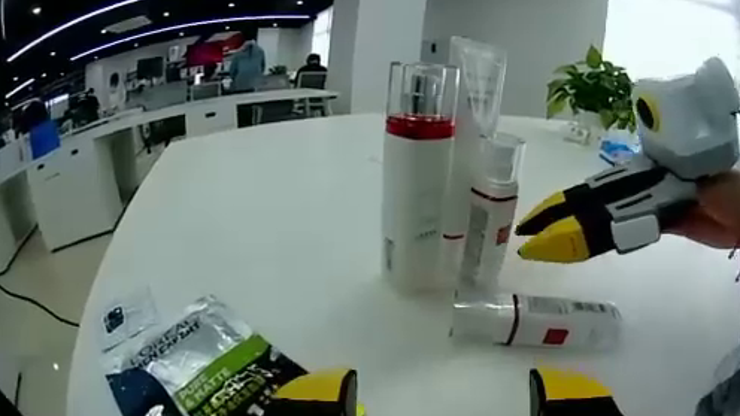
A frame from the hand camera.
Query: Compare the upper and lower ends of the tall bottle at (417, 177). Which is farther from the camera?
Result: lower
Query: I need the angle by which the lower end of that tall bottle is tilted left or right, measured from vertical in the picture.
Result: 1° left
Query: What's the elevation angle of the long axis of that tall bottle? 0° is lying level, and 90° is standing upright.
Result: 85°
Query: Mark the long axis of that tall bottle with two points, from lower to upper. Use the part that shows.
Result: (416, 292) and (421, 63)
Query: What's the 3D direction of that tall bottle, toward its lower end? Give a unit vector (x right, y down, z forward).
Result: (0.04, 0.94, 0.34)
